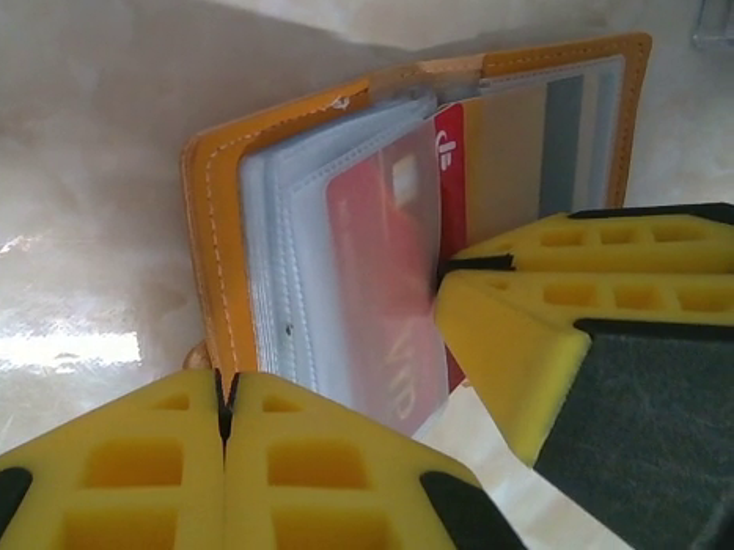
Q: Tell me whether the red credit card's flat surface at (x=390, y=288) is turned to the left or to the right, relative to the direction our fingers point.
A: right
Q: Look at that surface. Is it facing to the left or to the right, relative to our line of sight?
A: right
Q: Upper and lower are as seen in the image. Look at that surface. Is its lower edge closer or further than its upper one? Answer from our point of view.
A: further
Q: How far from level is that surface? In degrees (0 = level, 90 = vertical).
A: 17 degrees
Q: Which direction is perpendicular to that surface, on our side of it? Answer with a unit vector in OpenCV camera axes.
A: [0.77, 0.26, -0.59]
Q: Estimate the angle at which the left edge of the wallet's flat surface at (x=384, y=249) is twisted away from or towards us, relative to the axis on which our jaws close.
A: towards by 36 degrees
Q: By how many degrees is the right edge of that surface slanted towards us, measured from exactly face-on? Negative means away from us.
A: -52
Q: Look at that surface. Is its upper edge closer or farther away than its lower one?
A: closer
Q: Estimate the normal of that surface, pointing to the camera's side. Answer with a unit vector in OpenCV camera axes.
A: [0.75, 0.27, -0.60]
